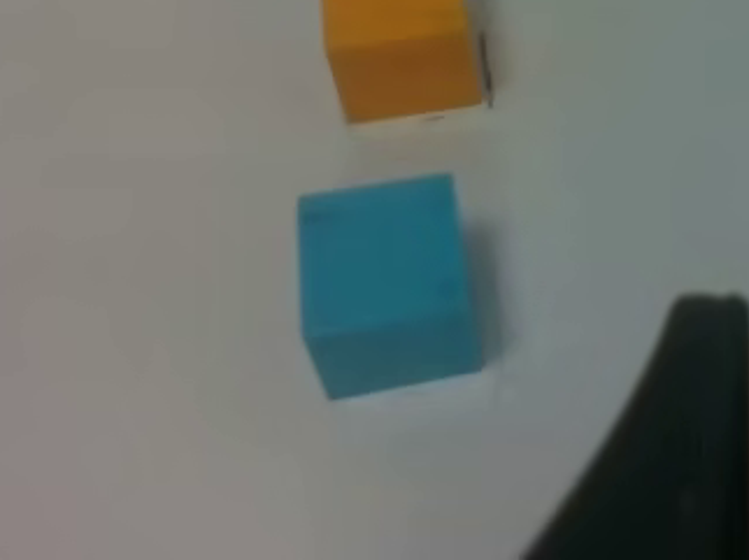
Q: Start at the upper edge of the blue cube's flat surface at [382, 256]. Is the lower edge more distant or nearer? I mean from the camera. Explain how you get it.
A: Normal (right, down, forward): (-0.12, -0.47, -0.87)
Result: nearer
